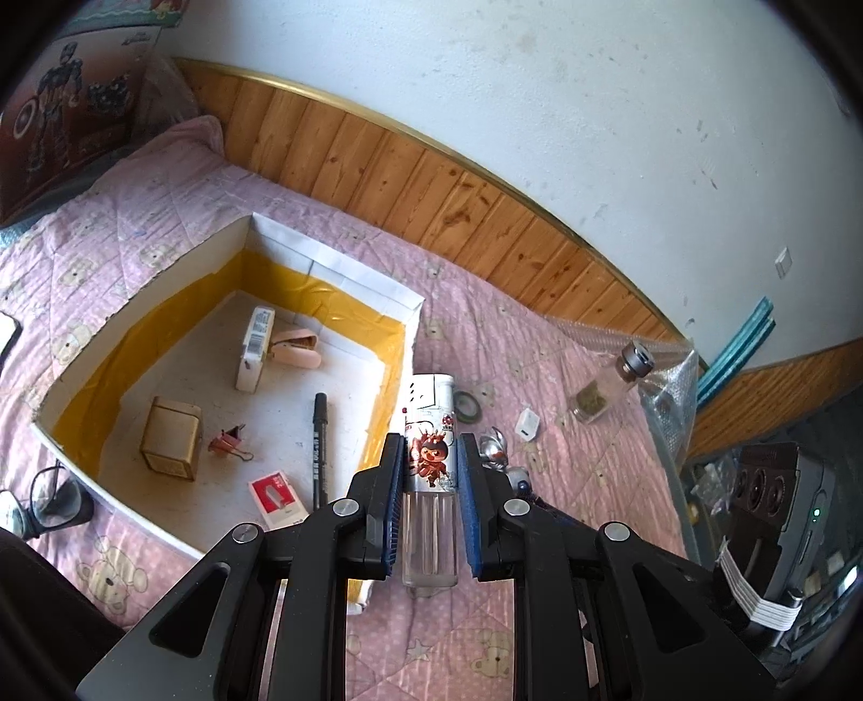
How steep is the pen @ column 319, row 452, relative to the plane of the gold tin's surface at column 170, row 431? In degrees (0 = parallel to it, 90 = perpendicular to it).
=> 1°.
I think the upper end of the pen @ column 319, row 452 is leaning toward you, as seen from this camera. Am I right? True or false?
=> False.
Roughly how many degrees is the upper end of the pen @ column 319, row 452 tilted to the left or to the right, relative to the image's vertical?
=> 0°.
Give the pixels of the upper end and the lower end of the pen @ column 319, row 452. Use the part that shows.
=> column 321, row 392 and column 320, row 511
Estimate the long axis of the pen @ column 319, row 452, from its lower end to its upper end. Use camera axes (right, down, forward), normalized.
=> (-0.16, -0.75, 0.64)
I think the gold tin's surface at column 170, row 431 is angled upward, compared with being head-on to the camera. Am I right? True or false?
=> True.
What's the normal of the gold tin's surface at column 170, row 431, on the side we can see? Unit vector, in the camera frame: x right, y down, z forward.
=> (0.50, -0.62, -0.61)
